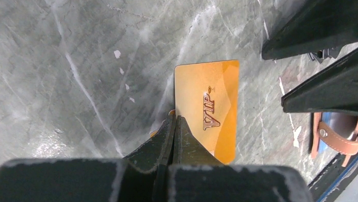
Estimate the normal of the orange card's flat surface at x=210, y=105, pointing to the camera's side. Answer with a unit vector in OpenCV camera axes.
(0.46, 0.28, -0.84)
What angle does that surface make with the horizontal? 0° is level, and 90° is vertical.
6°
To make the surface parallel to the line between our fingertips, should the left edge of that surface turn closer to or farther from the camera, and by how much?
Turn it 29° farther from the camera
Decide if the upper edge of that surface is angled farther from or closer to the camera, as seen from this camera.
Closer to the camera
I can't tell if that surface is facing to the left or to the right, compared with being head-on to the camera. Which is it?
To the right
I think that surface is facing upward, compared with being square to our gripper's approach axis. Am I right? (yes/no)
Yes
